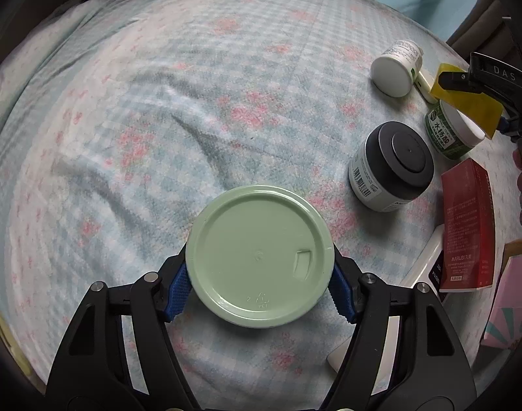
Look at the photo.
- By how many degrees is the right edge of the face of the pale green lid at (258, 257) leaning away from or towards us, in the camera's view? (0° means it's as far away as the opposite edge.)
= 0 deg.
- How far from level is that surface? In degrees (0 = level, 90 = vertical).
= 4 deg.
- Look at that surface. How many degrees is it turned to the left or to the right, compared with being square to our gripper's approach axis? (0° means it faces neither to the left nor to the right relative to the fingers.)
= 0 deg.
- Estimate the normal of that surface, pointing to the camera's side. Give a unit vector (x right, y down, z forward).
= x=0.02, y=-0.27, z=-0.96
